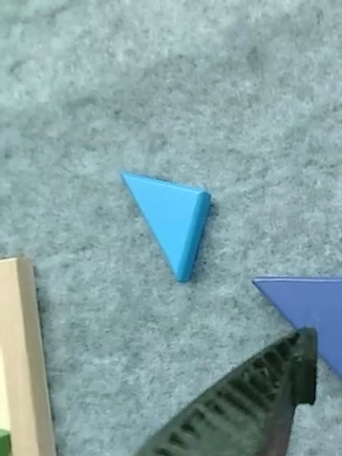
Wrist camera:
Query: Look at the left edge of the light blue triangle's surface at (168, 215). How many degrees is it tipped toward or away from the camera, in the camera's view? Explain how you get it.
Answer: Normal (right, down, forward): [-0.47, -0.16, -0.87]
Result: 29° away
